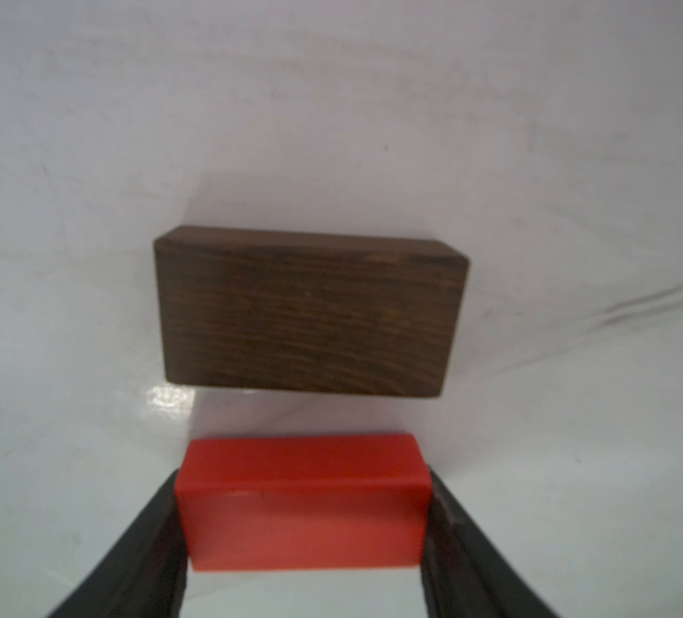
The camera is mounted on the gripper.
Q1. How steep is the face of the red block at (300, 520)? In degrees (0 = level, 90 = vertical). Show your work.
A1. Normal (right, down, forward): (0.11, 0.38, -0.92)
Up: (0.10, 0.39, -0.92)
Result: 1°

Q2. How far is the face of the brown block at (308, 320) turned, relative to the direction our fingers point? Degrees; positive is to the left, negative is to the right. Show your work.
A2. Normal (right, down, forward): (0.10, 0.38, -0.92)
Fingers: (-0.11, -0.49, 0.87)
Result: 1

